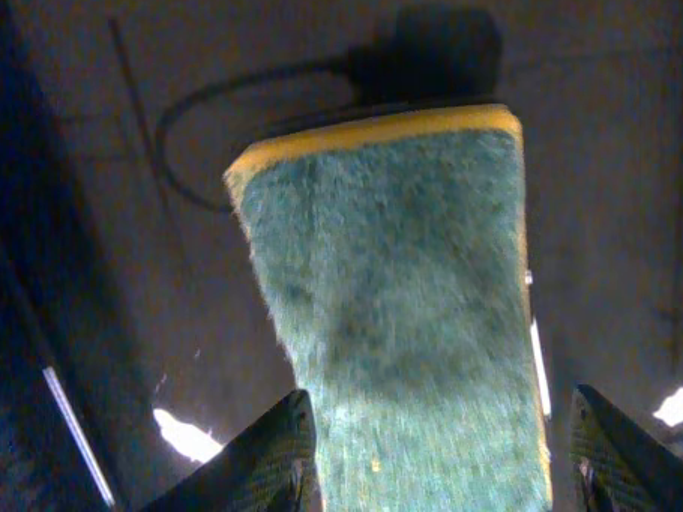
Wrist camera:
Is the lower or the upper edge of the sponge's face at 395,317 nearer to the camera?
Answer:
upper
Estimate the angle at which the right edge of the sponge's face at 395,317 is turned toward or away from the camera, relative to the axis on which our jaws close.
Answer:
4° away
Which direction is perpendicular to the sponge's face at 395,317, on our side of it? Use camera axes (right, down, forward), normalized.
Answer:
(-0.14, 0.33, -0.93)
